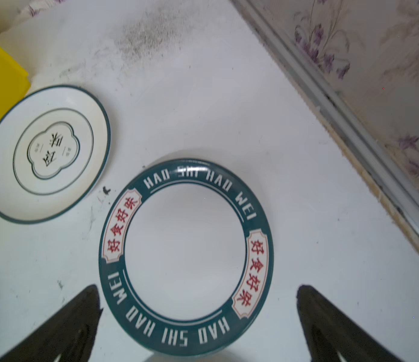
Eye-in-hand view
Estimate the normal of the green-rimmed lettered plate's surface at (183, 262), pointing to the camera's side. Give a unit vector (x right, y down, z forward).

x=-0.06, y=-0.27, z=-0.96

